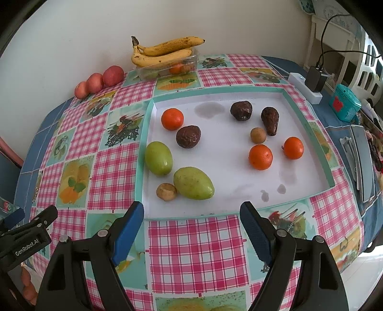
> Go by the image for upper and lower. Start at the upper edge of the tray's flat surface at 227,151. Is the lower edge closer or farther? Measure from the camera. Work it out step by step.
Normal (right, down, forward): x=-0.12, y=-0.51, z=-0.85
Result: Closer
